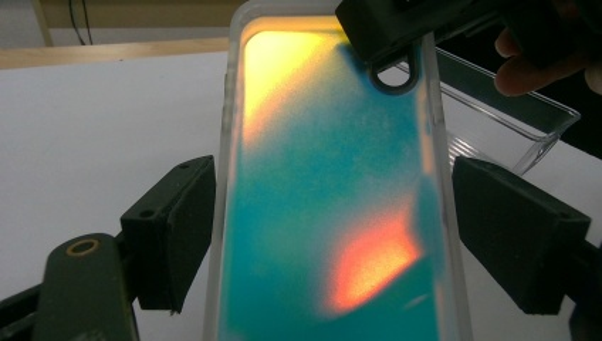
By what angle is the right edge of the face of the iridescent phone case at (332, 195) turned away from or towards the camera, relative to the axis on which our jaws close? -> Towards by 1°
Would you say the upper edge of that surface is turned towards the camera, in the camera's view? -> Nope
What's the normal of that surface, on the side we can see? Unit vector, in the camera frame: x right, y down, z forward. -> (-0.03, -0.34, -0.94)
